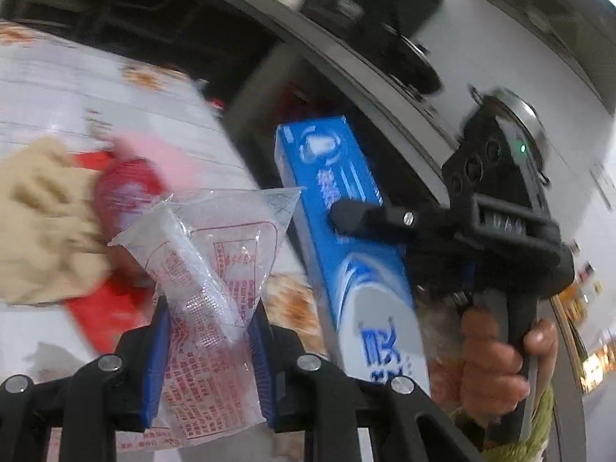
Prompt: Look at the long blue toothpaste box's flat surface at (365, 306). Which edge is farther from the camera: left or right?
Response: the right edge

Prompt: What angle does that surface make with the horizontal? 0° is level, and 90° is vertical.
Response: 39°

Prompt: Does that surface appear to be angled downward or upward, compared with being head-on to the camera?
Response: upward

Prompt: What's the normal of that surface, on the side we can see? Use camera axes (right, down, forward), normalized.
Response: (0.20, -0.50, -0.84)

